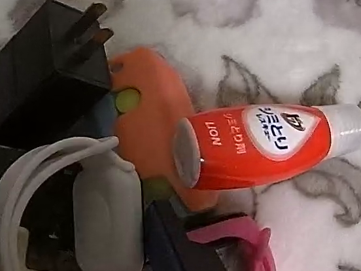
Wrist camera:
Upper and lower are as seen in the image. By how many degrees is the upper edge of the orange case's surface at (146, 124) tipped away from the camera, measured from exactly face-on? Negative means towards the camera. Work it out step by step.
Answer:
Normal (right, down, forward): (-0.19, -0.32, -0.93)
Result: 21
